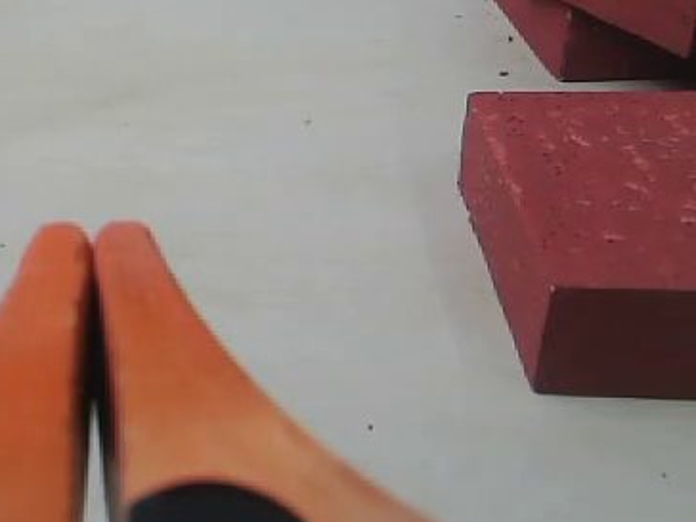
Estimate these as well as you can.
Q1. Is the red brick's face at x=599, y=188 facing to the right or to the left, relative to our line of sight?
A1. right

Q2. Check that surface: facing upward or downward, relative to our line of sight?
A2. up

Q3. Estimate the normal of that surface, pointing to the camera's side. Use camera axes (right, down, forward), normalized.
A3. x=0.07, y=-0.75, z=-0.66

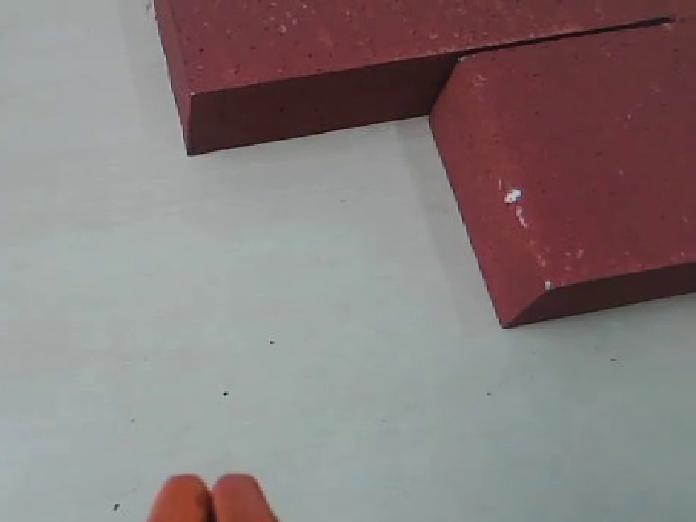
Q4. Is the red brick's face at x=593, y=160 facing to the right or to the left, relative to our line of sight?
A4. right

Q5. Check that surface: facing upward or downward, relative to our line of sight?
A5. up

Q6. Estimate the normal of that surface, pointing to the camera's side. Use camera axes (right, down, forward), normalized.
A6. x=0.19, y=-0.40, z=-0.89

